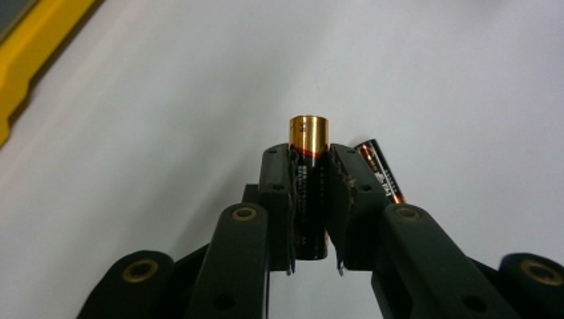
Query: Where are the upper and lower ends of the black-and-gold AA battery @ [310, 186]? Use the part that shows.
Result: [311, 116] and [309, 259]
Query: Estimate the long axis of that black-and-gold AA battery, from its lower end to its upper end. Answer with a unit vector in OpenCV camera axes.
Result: x=0.01, y=-1.00, z=-0.01
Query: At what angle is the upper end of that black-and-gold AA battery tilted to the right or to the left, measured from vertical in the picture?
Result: To the right by 1 degree
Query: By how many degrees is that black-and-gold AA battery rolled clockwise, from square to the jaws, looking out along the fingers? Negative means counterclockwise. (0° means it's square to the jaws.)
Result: 1
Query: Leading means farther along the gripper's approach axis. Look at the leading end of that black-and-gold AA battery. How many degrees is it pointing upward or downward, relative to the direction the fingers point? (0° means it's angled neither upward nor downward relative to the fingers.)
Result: Upward by 73 degrees
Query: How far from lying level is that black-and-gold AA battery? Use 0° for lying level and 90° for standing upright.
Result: 13 degrees
